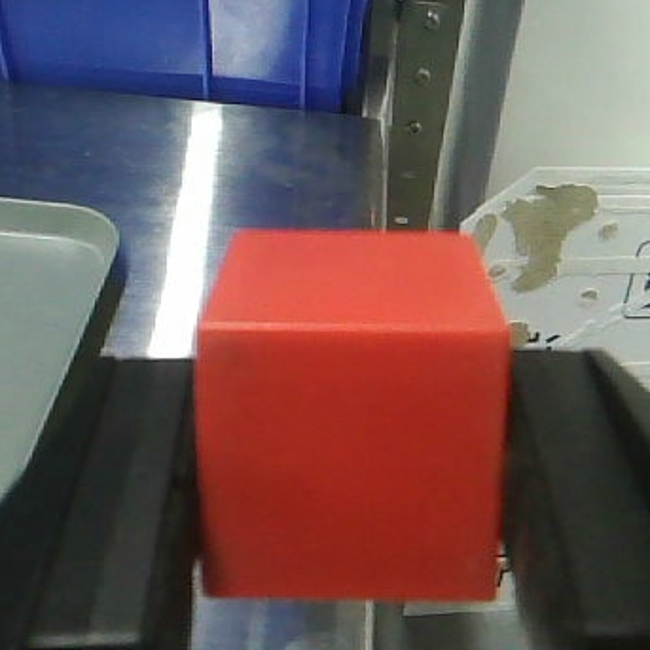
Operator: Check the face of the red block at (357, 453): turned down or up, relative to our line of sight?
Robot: down
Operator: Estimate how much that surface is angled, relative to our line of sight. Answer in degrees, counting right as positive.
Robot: 5
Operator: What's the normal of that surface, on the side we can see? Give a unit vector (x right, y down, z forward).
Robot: (0.03, 0.53, -0.85)
